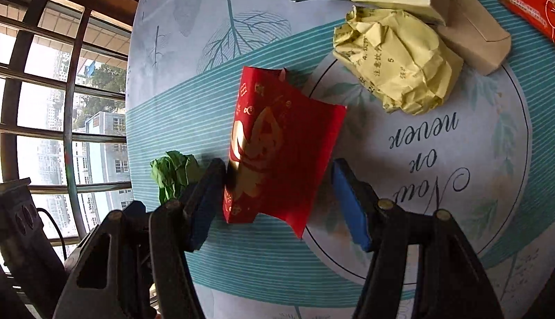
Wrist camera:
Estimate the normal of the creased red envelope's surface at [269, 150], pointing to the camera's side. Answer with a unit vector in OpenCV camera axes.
x=0.51, y=0.34, z=-0.79
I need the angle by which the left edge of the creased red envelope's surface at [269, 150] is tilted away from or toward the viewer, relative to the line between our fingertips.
31 degrees toward
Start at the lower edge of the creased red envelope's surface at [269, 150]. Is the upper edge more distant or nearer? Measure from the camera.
nearer
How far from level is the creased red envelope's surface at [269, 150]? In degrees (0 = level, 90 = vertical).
57 degrees
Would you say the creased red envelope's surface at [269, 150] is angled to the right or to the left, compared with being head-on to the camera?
right
